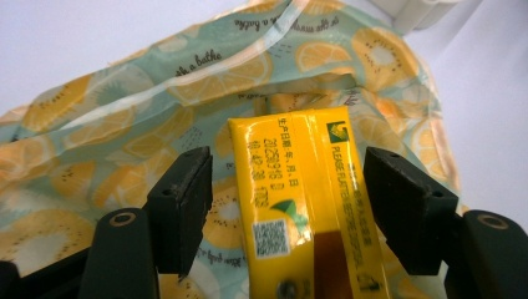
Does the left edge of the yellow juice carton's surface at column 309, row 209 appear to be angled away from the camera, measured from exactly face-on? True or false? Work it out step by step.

Normal (right, down, forward): (0.09, -0.23, -0.97)
Result: false

